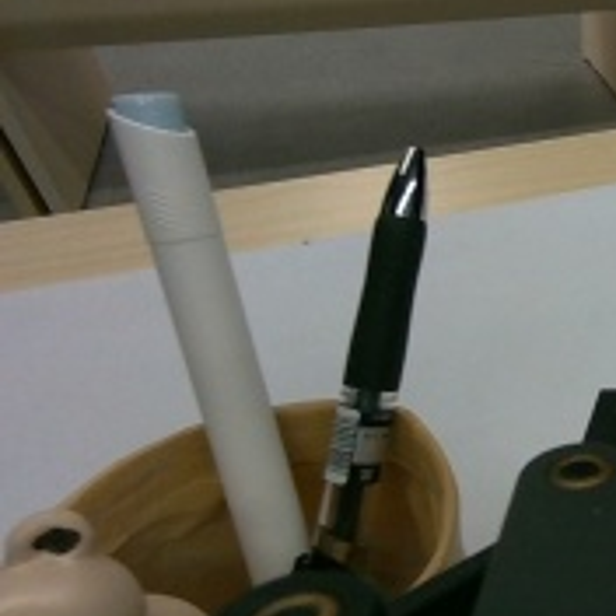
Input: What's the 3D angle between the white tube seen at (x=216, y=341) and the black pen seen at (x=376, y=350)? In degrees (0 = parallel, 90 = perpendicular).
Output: 27 degrees
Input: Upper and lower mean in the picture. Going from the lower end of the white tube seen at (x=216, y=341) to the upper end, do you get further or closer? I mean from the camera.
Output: closer
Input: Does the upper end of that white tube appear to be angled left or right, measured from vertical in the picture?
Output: left
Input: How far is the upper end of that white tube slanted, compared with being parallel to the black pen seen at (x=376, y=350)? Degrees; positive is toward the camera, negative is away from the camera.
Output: 13
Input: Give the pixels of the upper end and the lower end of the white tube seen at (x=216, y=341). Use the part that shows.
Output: (x=146, y=94) and (x=283, y=574)
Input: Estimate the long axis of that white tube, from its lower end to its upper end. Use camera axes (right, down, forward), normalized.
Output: (-0.21, -0.96, -0.18)
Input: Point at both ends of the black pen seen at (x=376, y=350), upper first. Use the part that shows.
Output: (x=417, y=148) and (x=333, y=566)
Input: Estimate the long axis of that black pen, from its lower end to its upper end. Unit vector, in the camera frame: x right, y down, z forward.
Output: (0.19, -0.98, 0.08)
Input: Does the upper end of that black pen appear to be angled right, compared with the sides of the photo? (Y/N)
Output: Y
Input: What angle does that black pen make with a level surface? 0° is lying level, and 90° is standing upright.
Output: 42 degrees
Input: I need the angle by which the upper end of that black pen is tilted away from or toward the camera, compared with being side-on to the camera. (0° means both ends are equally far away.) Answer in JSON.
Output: {"direction": "away", "degrees": 3}
